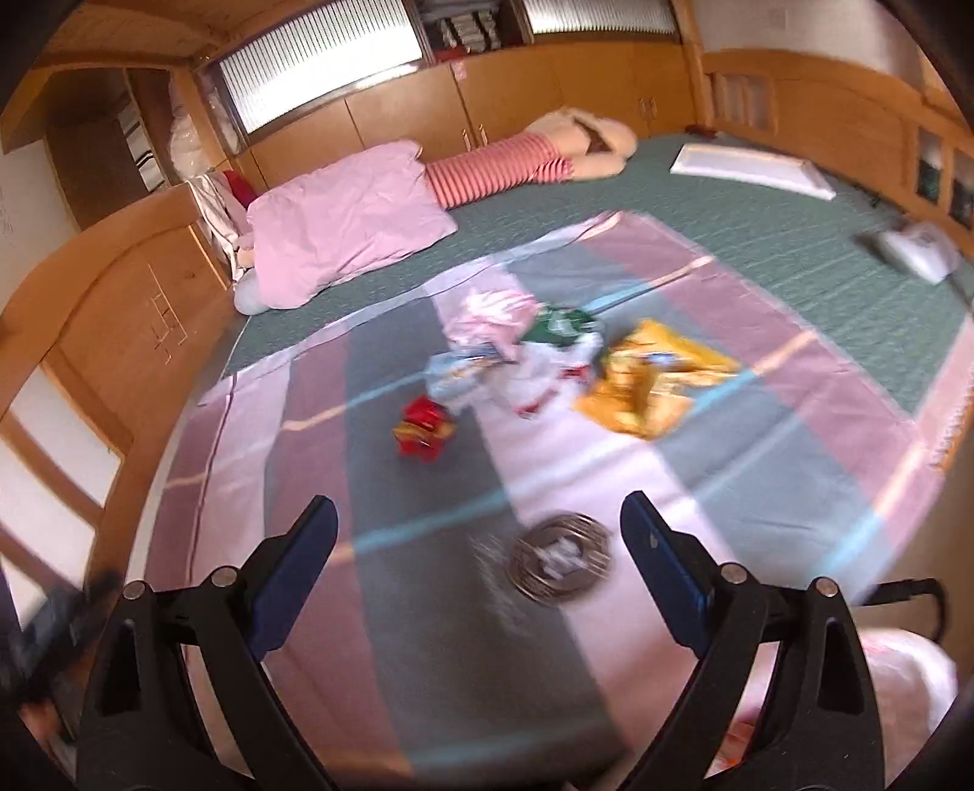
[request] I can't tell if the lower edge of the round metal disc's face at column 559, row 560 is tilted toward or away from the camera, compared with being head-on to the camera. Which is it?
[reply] Toward the camera
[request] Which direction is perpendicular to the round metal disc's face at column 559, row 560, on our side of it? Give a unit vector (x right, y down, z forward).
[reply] (-0.26, -0.67, -0.69)
